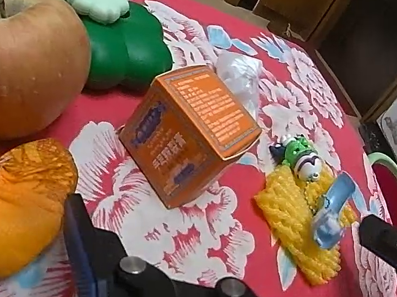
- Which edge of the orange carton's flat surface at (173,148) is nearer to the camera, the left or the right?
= Right.
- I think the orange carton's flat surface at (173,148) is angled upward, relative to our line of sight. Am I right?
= No.
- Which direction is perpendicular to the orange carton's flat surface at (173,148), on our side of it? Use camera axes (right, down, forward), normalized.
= x=-0.55, y=0.31, z=-0.78
